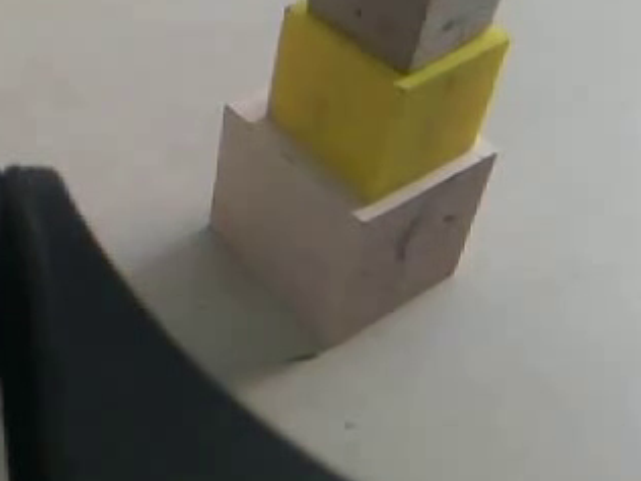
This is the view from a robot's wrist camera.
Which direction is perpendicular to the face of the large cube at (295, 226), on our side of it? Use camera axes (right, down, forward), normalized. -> [-0.72, 0.42, -0.56]
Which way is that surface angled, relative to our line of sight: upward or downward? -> downward
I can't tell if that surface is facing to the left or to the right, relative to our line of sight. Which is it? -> to the left
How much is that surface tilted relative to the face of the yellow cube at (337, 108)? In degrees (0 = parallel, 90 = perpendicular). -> 0°
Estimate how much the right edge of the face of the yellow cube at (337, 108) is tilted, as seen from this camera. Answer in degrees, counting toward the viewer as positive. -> 48
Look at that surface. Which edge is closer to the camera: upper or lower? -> the upper edge
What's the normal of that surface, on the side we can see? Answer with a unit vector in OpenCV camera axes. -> [-0.72, 0.41, -0.56]
